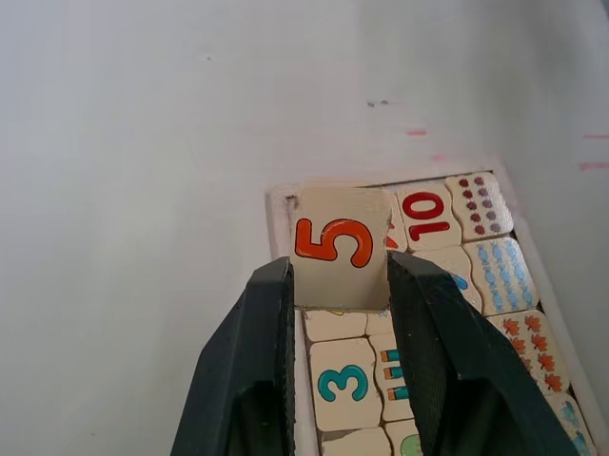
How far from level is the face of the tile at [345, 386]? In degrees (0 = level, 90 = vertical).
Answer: 2°
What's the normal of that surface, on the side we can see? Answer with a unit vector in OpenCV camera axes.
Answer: (-0.05, -0.37, -0.93)
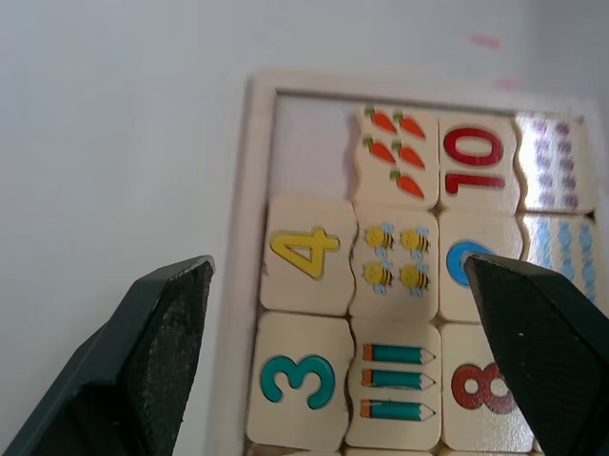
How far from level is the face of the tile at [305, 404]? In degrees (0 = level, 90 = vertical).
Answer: 2°
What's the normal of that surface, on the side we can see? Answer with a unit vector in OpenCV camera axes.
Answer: (0.00, -0.26, -0.97)
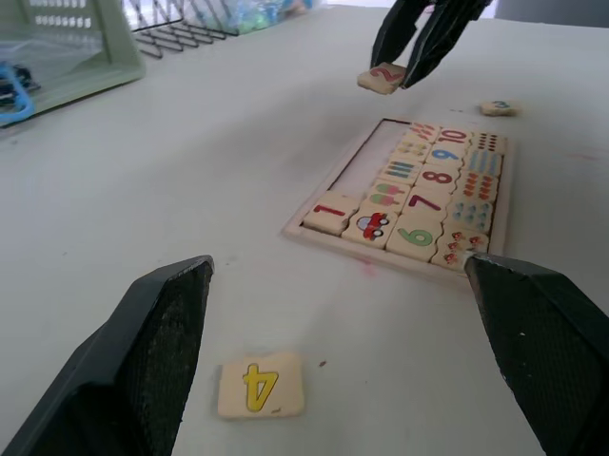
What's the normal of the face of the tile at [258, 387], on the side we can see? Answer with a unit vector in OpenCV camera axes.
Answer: (-0.05, -0.78, -0.62)
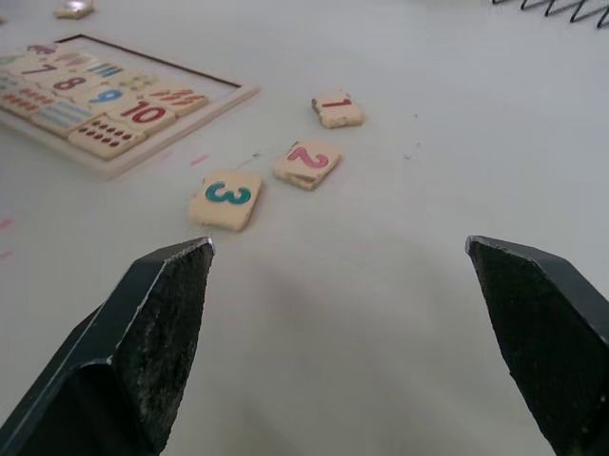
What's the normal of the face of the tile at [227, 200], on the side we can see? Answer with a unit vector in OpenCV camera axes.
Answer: (0.02, -0.69, -0.72)
